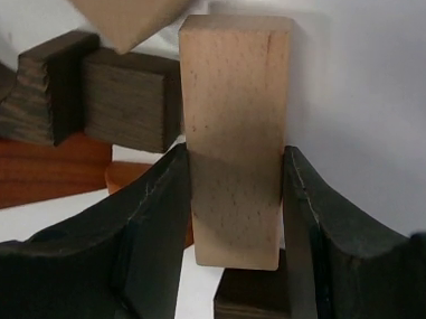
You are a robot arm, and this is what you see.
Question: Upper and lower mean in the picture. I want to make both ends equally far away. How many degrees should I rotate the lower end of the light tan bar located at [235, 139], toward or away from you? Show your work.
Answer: Ends: lower [236, 271]; upper [233, 13]
Axis, upper to lower (right, down, forward): x=0.04, y=0.84, z=0.54
Result: Turn it 33 deg toward me

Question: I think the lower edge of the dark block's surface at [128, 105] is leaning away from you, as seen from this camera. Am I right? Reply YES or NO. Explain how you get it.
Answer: Normal (right, down, forward): x=-0.27, y=0.50, z=-0.82
Result: YES

